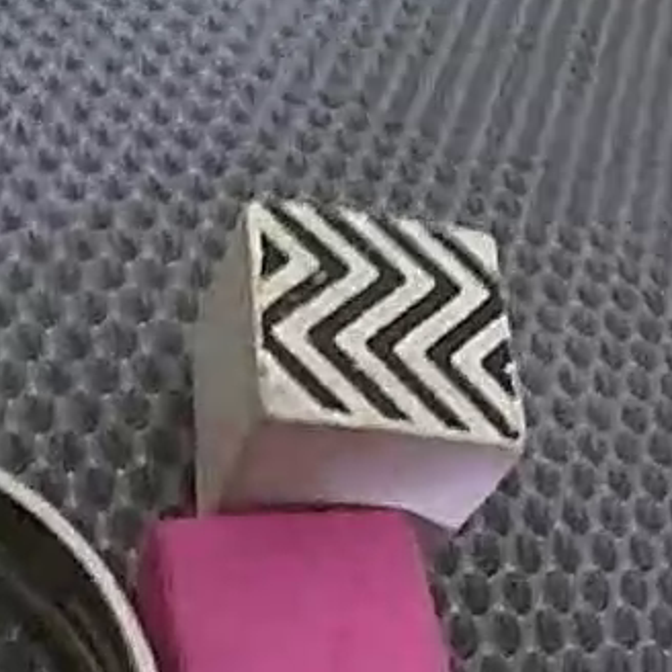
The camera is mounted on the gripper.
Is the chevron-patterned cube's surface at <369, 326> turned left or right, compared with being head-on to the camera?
right
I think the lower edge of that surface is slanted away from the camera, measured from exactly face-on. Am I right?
no
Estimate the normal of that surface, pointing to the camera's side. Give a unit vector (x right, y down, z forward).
[0.22, -0.67, -0.71]
